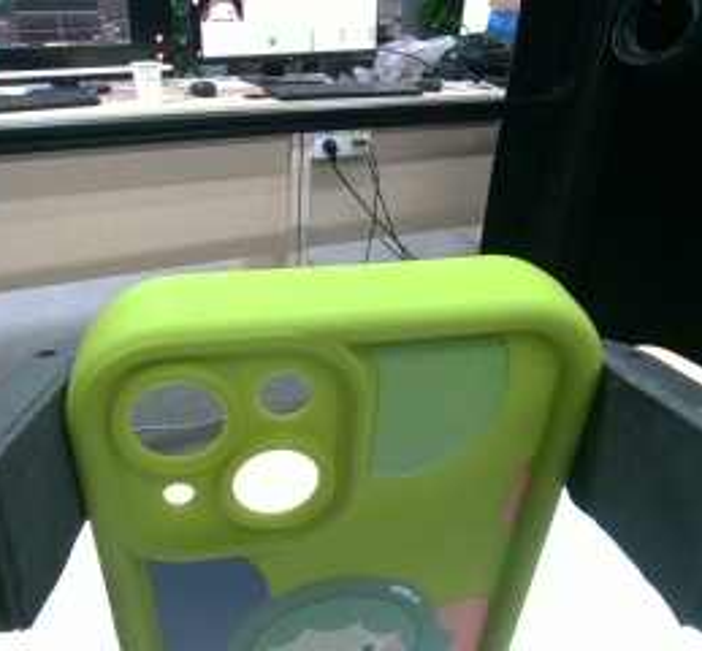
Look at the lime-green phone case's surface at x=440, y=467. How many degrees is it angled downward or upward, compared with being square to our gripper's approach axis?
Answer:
7 degrees downward
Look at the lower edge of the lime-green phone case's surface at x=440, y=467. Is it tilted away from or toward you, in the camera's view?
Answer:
away from me
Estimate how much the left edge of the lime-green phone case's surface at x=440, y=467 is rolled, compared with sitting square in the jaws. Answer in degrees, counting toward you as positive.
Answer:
7
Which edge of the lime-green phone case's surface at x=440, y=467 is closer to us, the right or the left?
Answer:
the left edge
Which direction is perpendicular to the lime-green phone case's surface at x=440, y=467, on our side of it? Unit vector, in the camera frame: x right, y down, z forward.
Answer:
(0.23, 0.40, -0.89)
